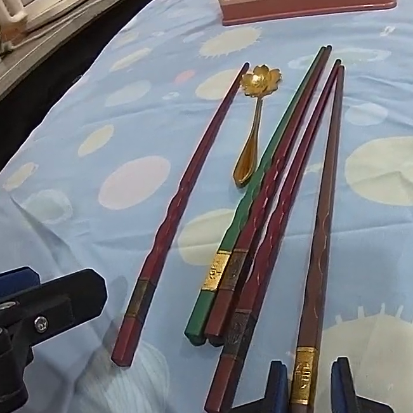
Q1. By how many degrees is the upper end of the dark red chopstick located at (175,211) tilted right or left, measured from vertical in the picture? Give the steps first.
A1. Ends: upper (247,63); lower (119,366)
Result: right by 23°

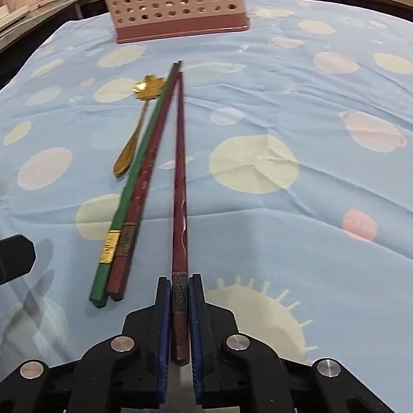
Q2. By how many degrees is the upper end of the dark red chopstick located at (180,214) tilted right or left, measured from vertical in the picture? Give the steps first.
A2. Ends: upper (180,62); lower (180,366)
Result: 0°

